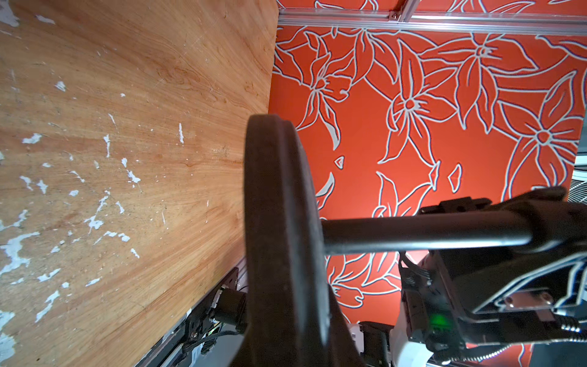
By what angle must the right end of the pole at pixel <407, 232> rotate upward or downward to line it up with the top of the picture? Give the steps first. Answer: Ends: right <532, 230>; left <322, 234>
Result: turn it 1° downward
